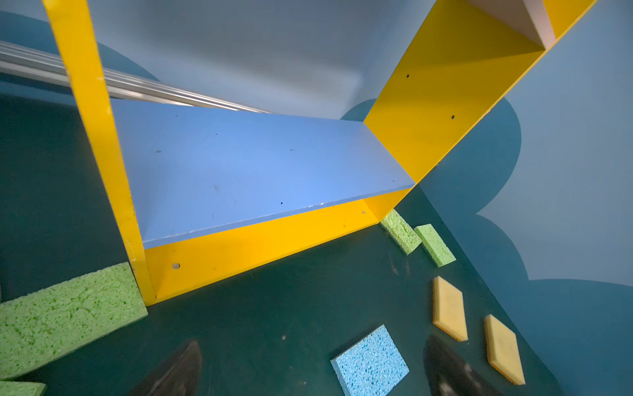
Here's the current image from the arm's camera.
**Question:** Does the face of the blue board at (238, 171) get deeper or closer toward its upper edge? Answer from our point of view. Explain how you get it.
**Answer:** Normal (right, down, forward): (0.42, -0.63, -0.65)
Result: deeper

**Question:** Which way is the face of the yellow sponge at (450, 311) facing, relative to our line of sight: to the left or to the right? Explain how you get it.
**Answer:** Normal (right, down, forward): (0.40, -0.63, -0.67)
Result: right

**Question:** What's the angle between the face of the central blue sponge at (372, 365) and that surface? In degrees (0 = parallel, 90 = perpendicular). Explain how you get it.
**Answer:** Normal (right, down, forward): (0.42, -0.62, -0.66)
Other normal: (0.40, -0.63, -0.67)
Result: 1 deg

